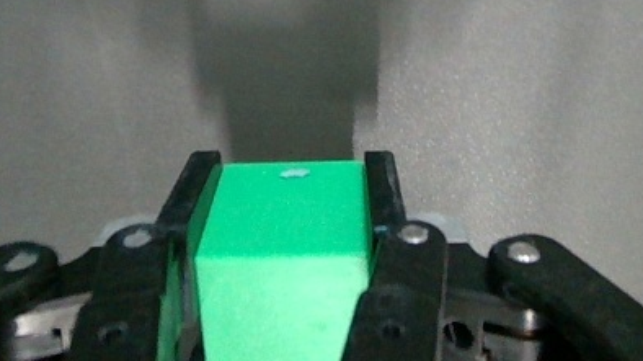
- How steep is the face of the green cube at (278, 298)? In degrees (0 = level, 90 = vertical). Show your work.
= Normal (right, down, forward): (-0.04, 0.49, -0.87)
Up: (-0.07, 0.53, -0.84)
Result: 3 degrees
